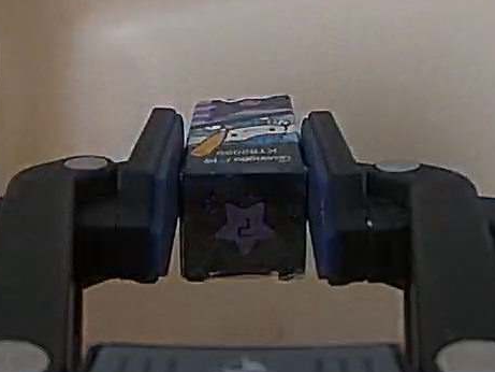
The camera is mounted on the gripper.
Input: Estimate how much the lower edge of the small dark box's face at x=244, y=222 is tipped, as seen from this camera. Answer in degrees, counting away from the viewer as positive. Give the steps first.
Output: Normal (right, down, forward): [0.03, 0.47, -0.88]
Result: 31
